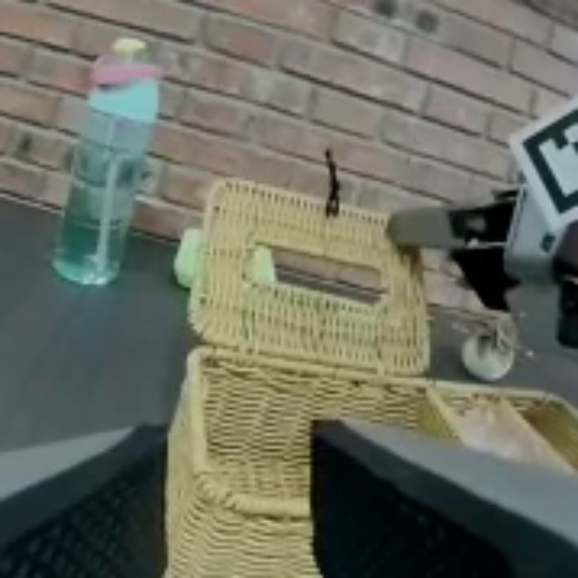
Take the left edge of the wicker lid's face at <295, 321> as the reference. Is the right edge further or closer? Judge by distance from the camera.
Further.
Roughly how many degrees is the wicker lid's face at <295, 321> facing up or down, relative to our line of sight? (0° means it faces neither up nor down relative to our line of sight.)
9 degrees up.
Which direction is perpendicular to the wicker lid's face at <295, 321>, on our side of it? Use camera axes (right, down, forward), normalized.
[0.30, -0.21, -0.93]
